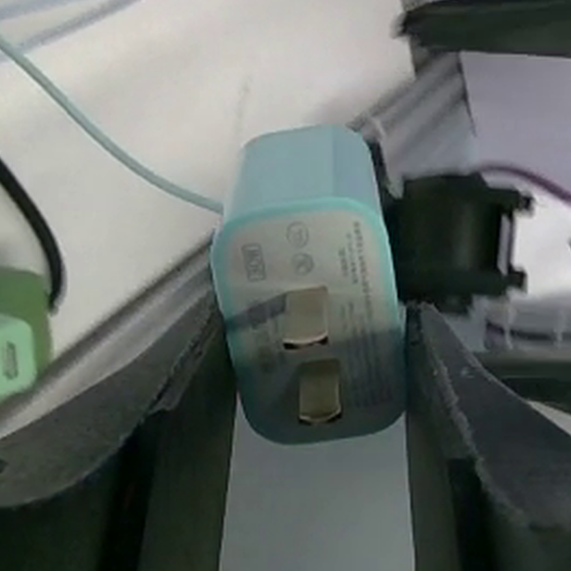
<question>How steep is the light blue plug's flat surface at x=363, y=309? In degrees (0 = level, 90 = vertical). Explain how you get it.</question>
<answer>Normal (right, down, forward): (-0.06, 0.47, -0.88)
Up: (0.82, 0.07, -0.56)
Result: 62°</answer>
